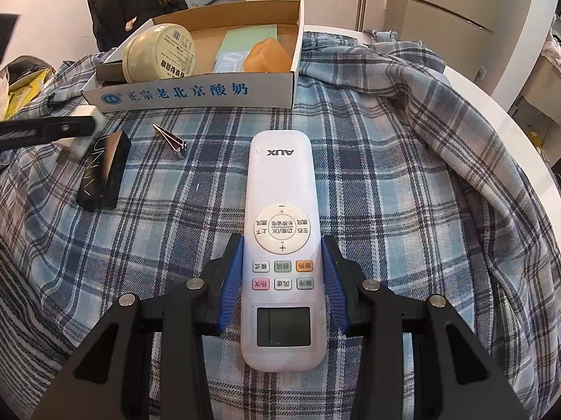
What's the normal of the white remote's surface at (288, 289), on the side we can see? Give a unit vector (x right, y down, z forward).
[-0.04, -0.41, -0.91]
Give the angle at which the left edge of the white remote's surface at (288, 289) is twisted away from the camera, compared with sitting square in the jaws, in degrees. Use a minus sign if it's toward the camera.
3
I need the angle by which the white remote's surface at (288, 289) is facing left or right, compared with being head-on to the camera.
0°.
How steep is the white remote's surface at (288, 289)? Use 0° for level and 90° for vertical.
1°.
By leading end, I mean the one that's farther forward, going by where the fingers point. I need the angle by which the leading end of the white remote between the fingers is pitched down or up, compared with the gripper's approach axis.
44° up.
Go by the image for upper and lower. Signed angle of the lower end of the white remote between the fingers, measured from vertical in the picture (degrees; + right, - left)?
1
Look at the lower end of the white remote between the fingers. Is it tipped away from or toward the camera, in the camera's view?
Toward the camera.
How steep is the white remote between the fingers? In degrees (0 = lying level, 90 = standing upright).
1°.
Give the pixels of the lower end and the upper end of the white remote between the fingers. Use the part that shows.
(285, 371) and (281, 130)
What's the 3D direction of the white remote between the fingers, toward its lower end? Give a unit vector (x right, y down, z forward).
[0.01, 0.91, -0.41]
